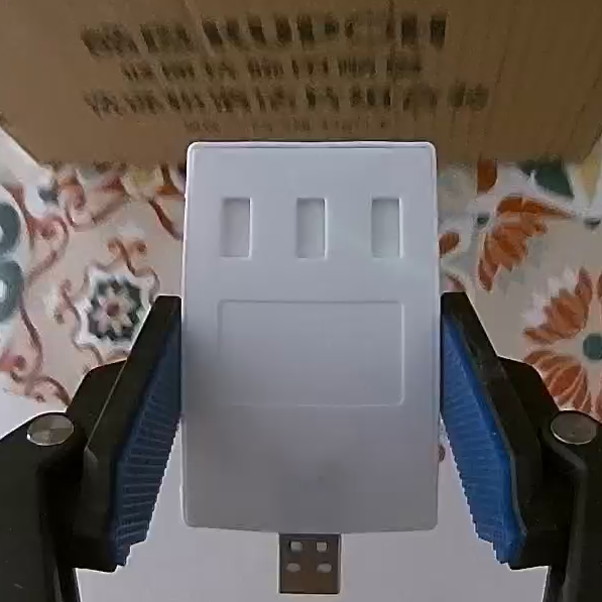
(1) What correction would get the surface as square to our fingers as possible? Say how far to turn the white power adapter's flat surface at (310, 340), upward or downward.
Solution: turn it downward by 29°
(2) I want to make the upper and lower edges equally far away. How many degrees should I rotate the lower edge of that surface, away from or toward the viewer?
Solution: turn it toward the viewer by 3°
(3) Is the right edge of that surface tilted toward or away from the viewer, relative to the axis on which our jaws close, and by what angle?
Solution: toward the viewer by 2°
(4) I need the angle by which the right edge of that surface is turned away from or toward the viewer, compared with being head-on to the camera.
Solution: toward the viewer by 1°
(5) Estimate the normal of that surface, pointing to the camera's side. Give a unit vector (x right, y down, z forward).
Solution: x=-0.04, y=-0.01, z=-1.00
